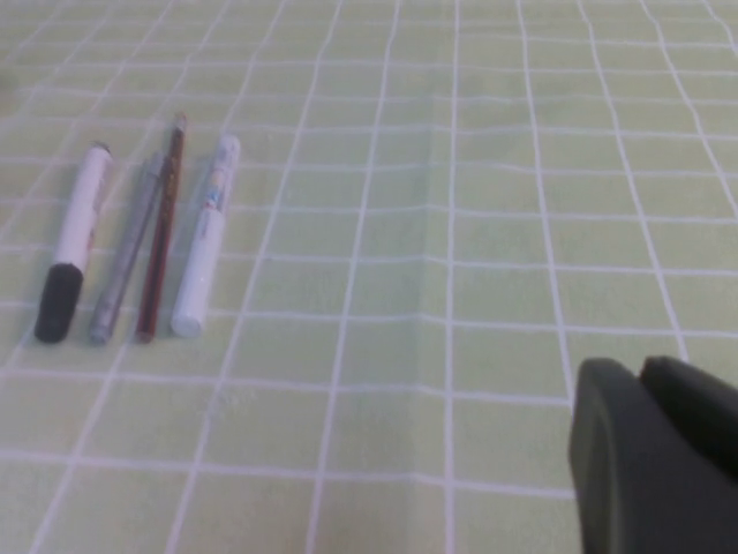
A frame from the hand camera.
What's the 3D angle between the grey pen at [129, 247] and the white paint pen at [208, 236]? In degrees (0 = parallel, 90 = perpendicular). 4 degrees.
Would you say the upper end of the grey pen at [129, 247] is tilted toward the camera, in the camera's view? No.
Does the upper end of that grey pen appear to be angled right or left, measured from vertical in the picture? Right.
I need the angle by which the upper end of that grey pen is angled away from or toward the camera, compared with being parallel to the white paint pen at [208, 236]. 4 degrees away from the camera.
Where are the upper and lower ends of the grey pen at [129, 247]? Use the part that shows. [161, 153] and [96, 343]
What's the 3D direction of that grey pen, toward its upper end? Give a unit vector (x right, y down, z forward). (-0.03, -0.67, 0.74)
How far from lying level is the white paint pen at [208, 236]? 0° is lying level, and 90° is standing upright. 3 degrees.
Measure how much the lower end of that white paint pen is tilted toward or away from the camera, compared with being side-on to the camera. 47 degrees toward the camera.
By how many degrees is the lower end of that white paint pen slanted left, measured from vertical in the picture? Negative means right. 13
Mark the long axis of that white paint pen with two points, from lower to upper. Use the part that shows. [184, 337] and [231, 135]
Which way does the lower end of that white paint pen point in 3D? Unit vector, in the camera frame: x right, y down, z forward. (0.00, 0.72, -0.69)
